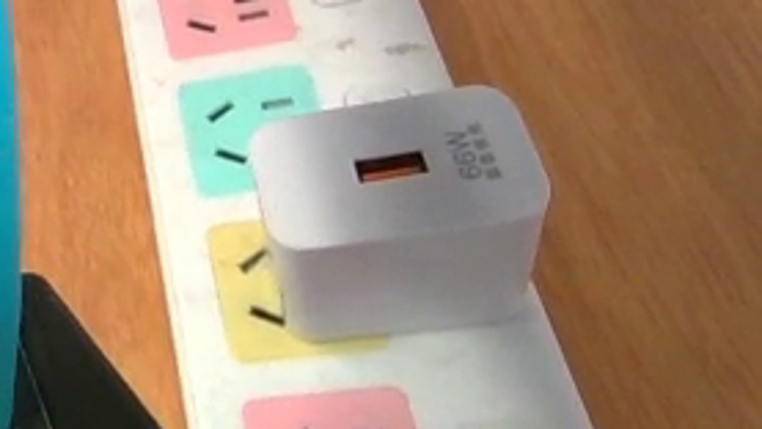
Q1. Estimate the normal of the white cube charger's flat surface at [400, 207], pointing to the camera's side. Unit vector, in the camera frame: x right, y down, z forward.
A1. x=0.00, y=-0.41, z=-0.91

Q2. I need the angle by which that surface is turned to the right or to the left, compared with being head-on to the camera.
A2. right by 1 degree

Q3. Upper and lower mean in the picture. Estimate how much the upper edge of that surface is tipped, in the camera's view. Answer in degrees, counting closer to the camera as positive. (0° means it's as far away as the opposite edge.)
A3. -24

